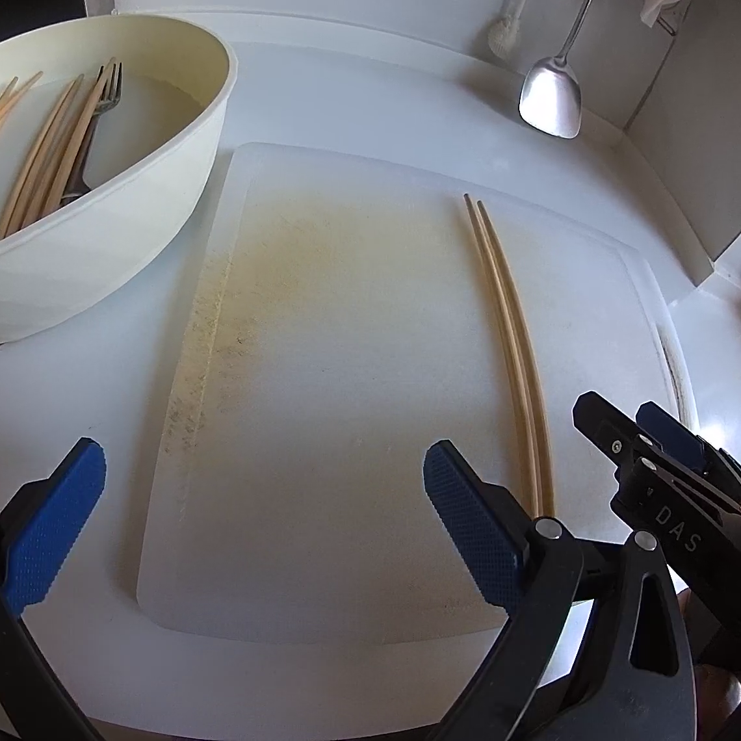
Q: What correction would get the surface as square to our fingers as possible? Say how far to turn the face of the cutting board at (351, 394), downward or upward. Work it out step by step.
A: Normal (right, down, forward): (0.30, -0.40, -0.87)
Fingers: (-0.26, -0.36, 0.90)
Result: Turn it down by 44°
